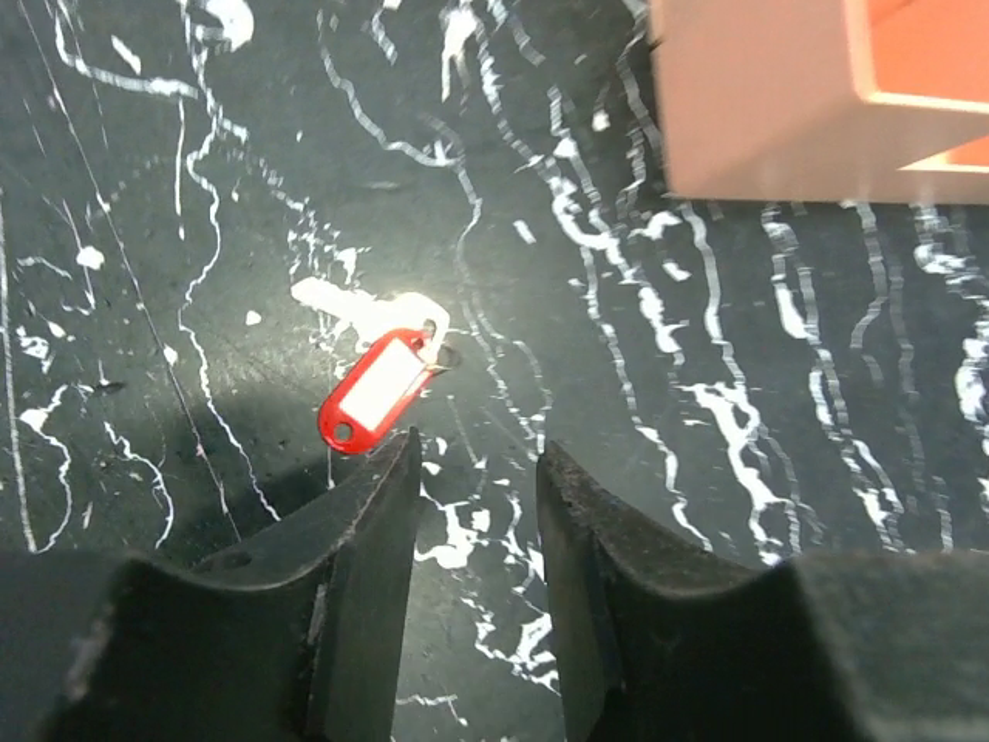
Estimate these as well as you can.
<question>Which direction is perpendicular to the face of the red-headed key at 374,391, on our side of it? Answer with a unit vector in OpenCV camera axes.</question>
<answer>(0.30, -0.05, -0.95)</answer>
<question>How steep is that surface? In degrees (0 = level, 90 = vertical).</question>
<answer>4°.</answer>
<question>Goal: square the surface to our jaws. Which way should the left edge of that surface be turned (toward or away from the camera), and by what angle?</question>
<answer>Turn it away from the camera by 17°.</answer>
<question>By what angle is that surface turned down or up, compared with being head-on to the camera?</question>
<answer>Up by 1°.</answer>
